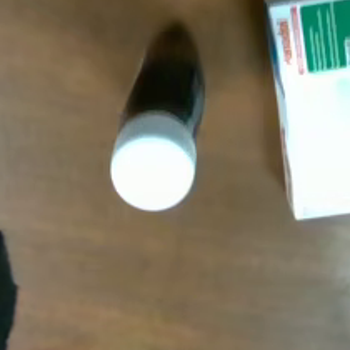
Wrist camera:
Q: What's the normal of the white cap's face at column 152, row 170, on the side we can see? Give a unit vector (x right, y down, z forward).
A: [-0.01, 0.52, -0.85]
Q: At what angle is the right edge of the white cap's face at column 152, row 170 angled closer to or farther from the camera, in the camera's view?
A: 3 degrees closer
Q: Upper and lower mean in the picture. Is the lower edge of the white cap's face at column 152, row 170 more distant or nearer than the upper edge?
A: more distant
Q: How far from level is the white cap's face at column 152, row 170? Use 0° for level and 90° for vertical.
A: 4 degrees
